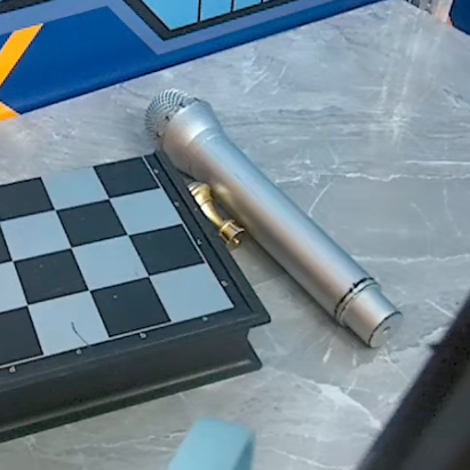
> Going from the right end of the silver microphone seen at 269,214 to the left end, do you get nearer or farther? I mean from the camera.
farther
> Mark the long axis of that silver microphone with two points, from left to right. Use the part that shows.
151,100 and 392,334
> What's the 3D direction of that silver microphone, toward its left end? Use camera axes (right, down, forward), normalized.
[-0.61, -0.60, 0.51]
